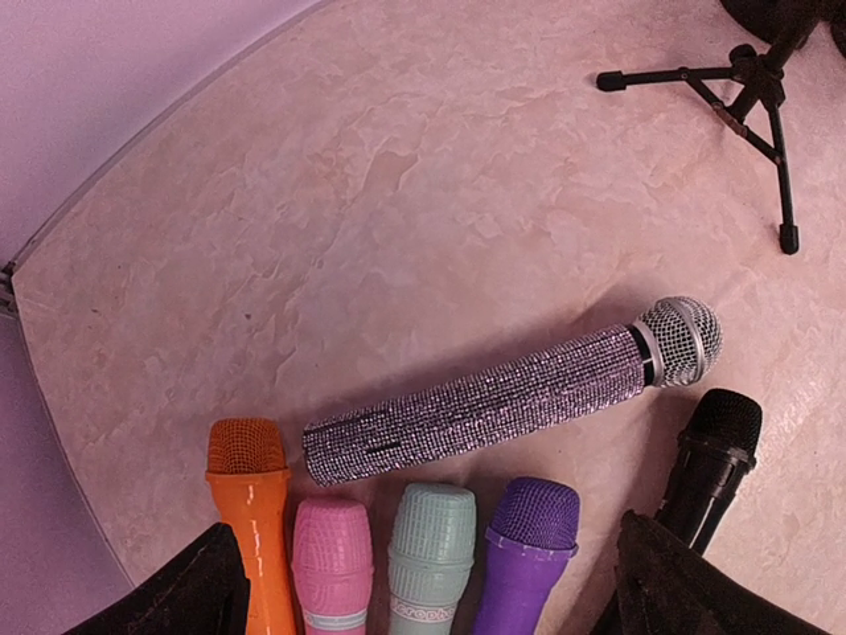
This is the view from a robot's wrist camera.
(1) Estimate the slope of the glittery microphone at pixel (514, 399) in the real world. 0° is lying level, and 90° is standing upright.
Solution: 2 deg
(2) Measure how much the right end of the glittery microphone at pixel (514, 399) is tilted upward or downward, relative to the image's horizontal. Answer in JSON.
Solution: {"direction": "up", "degrees": 18}
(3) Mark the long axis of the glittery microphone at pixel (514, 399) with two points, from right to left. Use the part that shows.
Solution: (719, 325) and (305, 459)
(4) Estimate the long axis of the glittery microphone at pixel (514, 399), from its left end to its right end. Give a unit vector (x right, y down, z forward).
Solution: (0.95, -0.30, -0.06)
